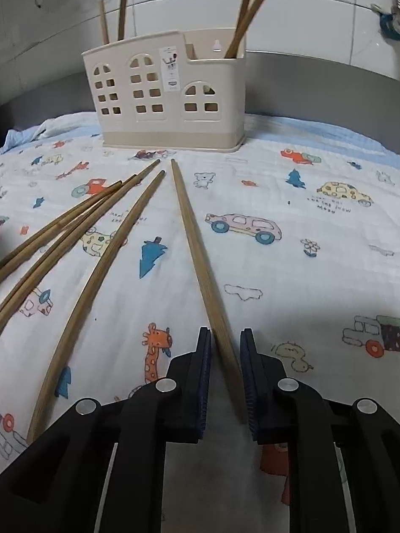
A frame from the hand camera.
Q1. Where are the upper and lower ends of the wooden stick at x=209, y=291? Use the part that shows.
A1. x=173, y=158 and x=247, y=422

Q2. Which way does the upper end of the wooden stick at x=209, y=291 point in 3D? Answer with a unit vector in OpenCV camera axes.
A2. (-0.20, -0.74, 0.64)

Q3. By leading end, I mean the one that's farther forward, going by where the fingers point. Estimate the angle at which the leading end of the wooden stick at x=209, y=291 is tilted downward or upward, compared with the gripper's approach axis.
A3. 36 degrees upward

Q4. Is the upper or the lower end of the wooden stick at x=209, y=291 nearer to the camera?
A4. the lower end

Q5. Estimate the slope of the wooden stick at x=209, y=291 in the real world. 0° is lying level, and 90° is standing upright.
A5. 1 degree

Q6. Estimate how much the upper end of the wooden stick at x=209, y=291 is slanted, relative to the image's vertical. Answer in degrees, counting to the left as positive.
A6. 16

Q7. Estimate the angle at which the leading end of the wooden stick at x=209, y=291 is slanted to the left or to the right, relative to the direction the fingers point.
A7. 18 degrees to the left

